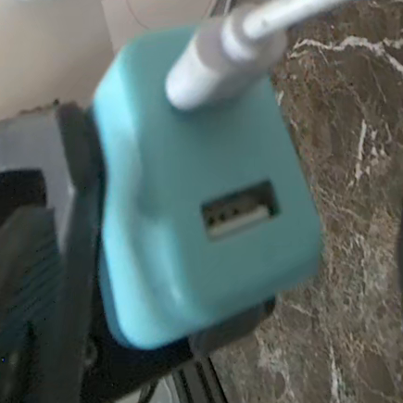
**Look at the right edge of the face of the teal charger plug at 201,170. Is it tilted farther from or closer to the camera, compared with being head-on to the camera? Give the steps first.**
Normal (right, down, forward): [0.23, -0.10, -0.97]
Result: Farther.

